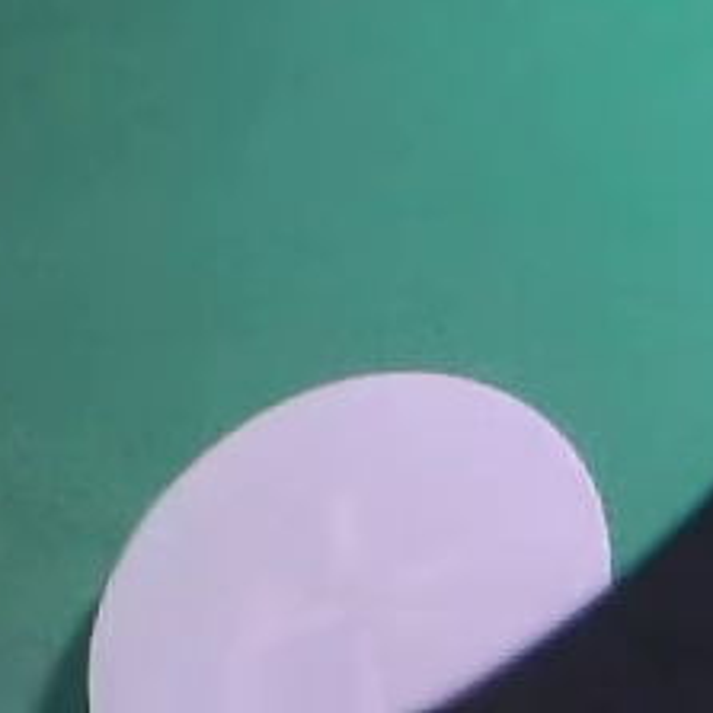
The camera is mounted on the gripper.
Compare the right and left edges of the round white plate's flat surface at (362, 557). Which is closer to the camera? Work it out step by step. Normal (right, down, forward): x=-0.24, y=-0.47, z=-0.85
Result: right
